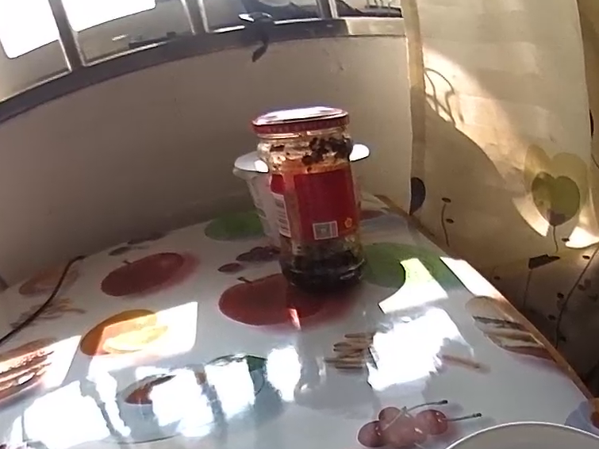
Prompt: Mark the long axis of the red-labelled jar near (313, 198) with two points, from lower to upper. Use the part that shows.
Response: (328, 291) and (294, 108)

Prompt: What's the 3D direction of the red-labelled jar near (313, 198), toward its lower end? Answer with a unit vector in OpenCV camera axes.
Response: (0.15, 0.93, 0.34)

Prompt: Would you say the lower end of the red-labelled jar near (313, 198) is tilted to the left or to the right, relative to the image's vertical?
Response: Right.

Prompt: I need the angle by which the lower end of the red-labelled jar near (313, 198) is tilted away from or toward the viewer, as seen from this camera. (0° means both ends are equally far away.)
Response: 18 degrees away.

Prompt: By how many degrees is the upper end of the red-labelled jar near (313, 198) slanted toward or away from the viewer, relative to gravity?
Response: 0 degrees.

